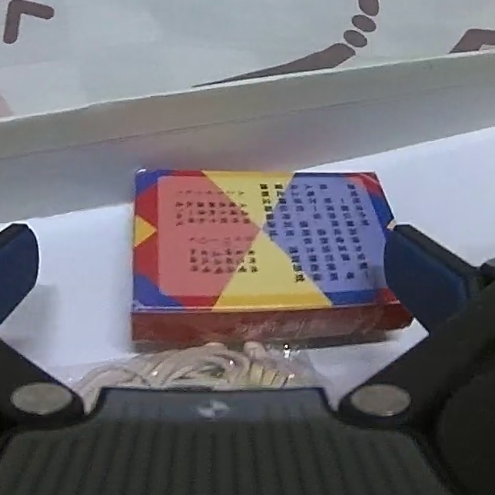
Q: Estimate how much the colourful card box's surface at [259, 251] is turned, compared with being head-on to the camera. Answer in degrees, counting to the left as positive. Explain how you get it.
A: Normal (right, down, forward): (0.15, -0.59, -0.80)
Result: -12
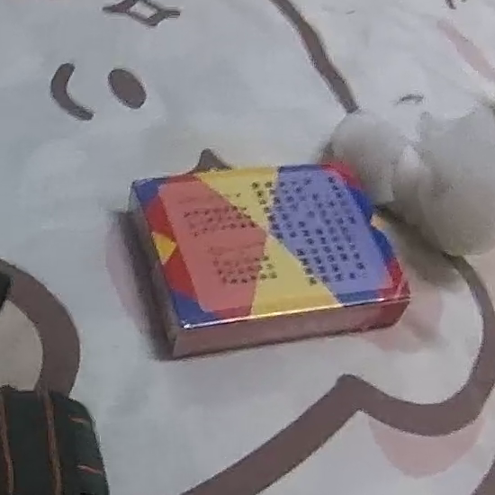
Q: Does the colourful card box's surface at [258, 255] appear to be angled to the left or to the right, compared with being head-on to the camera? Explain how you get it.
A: Normal (right, down, forward): (0.24, -0.58, -0.78)
Result: Right.
